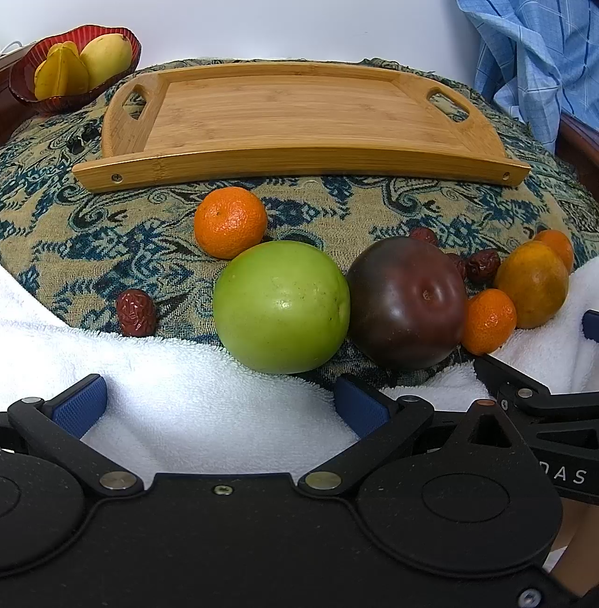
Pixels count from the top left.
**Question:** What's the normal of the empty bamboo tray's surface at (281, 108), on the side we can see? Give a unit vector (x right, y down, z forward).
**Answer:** (0.09, -0.61, -0.78)

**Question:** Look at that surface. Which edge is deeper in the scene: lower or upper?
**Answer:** upper

